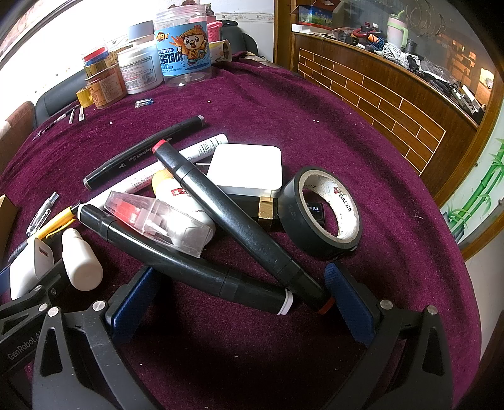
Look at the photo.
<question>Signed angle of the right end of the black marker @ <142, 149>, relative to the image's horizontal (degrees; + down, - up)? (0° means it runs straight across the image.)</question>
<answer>-30</answer>
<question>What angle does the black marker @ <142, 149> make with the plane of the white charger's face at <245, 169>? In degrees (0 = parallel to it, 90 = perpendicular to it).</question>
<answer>0°</answer>
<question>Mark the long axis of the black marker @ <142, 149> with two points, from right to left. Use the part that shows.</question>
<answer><203, 118> and <85, 187></answer>
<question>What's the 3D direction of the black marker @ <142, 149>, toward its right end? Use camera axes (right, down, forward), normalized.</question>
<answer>(0.75, -0.53, 0.39)</answer>
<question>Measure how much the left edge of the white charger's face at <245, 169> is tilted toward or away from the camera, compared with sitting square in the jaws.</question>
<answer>2° away from the camera</answer>
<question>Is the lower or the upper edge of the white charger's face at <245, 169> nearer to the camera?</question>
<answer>the lower edge</answer>
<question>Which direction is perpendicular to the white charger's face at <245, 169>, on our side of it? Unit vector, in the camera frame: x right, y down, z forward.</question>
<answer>(0.02, -0.57, -0.82)</answer>
